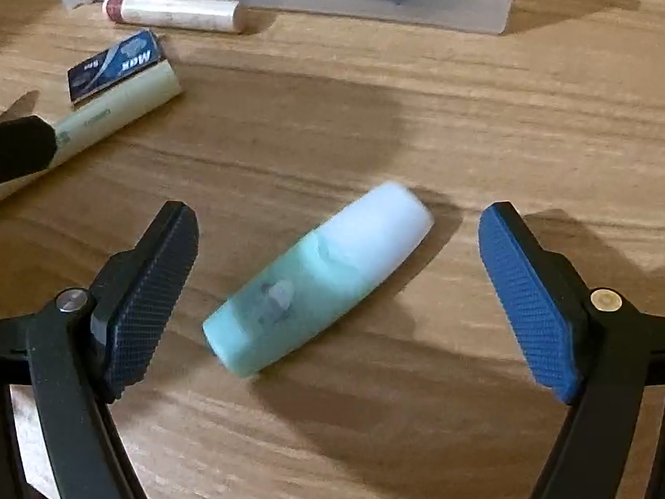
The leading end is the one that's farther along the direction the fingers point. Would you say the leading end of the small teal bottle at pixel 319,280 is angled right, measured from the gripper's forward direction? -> Yes
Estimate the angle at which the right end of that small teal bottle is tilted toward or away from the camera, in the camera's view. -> Away by 4°
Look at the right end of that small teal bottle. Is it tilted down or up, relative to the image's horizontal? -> Up
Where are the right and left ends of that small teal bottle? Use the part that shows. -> 414,195 and 219,359
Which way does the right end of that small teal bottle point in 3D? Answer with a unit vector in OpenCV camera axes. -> x=0.75, y=-0.65, z=0.13
